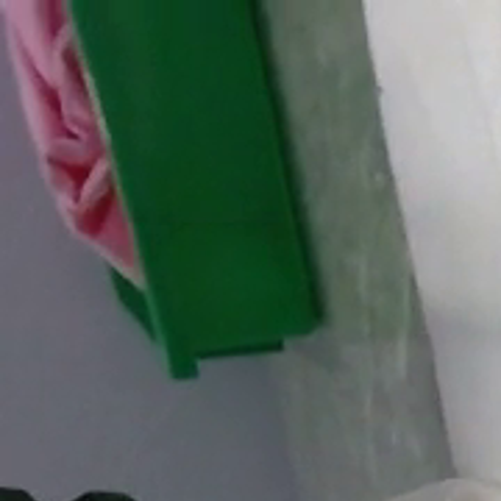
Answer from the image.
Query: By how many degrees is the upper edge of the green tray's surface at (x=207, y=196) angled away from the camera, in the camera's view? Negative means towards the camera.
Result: -2
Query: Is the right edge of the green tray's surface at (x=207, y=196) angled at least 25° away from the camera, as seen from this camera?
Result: No
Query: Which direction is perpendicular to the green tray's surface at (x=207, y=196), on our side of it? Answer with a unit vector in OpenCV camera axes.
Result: (0.25, 0.06, -0.97)
